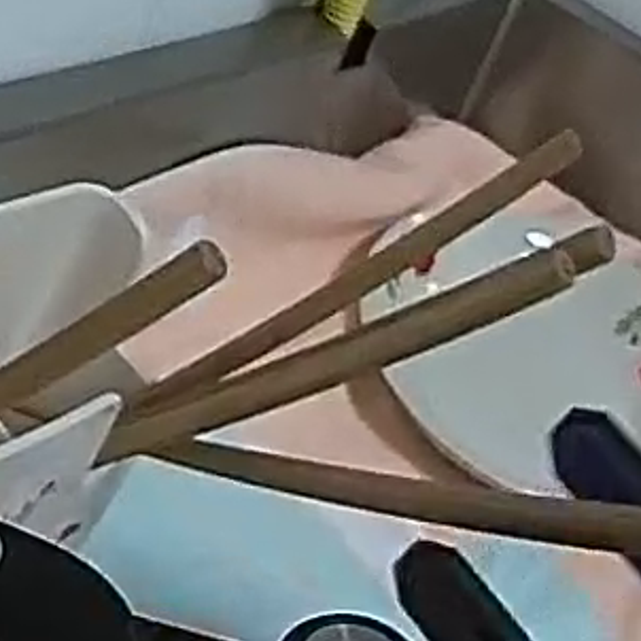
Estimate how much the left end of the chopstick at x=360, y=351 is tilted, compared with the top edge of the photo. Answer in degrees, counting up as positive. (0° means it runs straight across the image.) -22
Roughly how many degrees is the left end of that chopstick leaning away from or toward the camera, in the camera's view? 38° away from the camera
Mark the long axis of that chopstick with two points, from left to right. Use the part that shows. x=98, y=444 and x=614, y=240
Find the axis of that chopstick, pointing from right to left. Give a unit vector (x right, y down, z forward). x=-0.75, y=0.29, z=0.60
